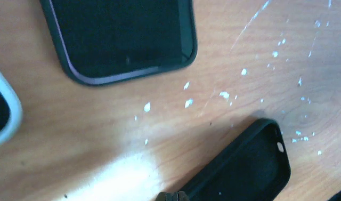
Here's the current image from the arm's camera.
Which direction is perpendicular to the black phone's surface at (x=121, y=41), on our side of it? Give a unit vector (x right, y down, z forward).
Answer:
[0.51, 0.04, -0.86]
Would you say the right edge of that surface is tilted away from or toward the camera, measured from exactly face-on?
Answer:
Away
